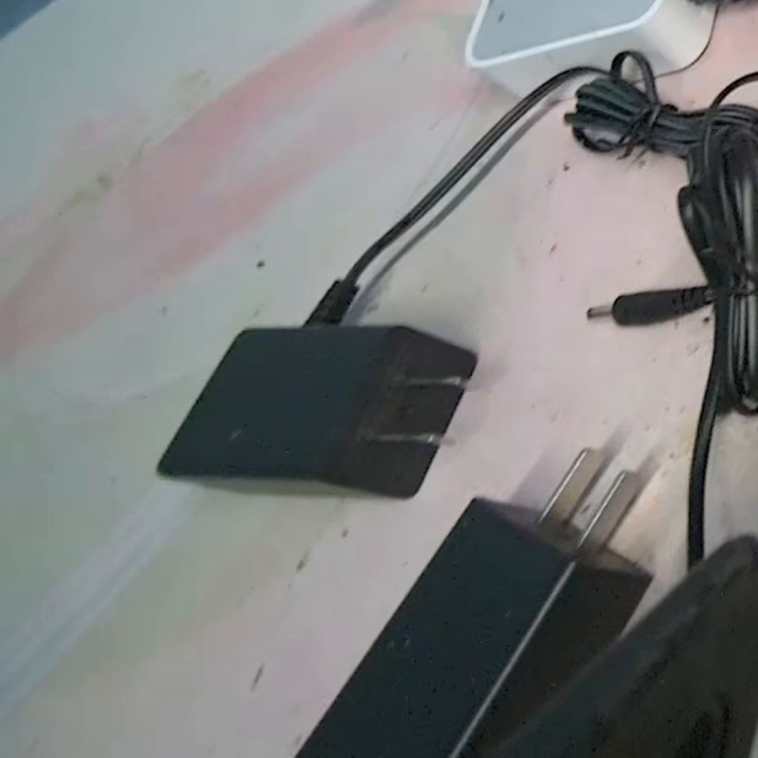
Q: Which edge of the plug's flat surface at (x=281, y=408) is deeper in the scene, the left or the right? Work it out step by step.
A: Normal (right, down, forward): (-0.71, -0.38, -0.59)
Result: The left edge.
